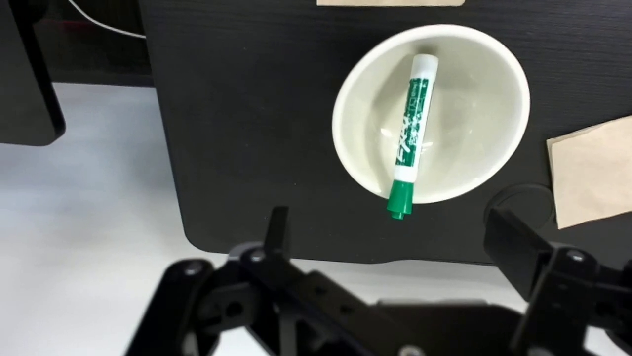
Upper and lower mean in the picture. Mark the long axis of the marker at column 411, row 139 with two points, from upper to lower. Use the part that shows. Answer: column 425, row 54 and column 397, row 219
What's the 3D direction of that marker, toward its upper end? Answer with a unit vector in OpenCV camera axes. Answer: x=0.14, y=-0.98, z=-0.12
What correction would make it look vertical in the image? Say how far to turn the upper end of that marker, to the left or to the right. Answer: turn it left by 10°
